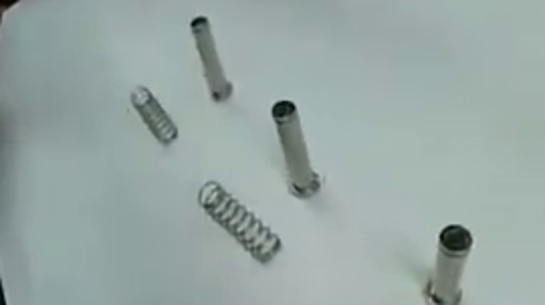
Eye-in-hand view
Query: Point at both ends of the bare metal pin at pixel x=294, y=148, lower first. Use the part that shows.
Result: x=308, y=196 and x=281, y=100
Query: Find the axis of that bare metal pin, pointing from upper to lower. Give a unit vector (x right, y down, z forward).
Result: [0.22, 0.63, 0.74]
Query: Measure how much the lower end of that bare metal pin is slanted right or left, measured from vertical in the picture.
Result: 15° right.
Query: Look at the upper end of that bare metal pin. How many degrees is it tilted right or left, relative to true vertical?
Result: 0°.
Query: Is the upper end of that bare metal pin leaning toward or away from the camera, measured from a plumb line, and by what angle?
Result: 0°.
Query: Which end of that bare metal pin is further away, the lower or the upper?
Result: The lower end.
